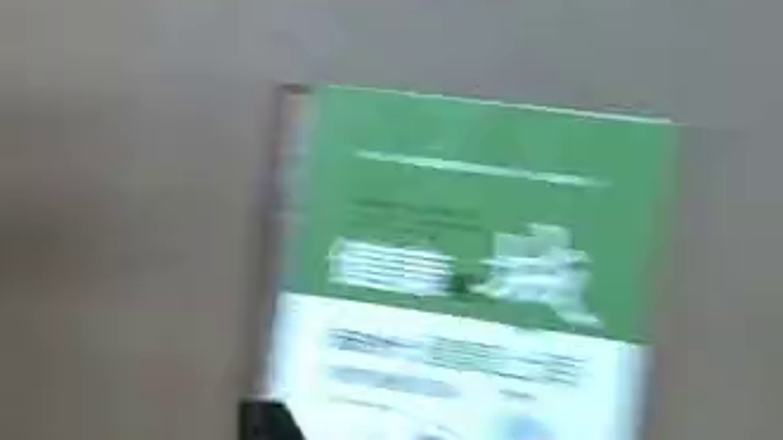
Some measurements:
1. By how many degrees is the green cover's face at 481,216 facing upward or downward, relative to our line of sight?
Down by 11 degrees.
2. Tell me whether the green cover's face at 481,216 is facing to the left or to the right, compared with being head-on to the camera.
Right.
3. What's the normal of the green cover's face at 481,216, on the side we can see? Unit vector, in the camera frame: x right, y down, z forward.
x=0.18, y=0.18, z=-0.97
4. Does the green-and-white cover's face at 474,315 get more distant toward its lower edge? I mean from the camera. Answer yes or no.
Yes.
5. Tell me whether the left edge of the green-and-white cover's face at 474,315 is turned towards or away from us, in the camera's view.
Towards.
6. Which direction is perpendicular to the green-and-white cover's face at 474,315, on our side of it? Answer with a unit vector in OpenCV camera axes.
x=0.18, y=0.18, z=-0.97
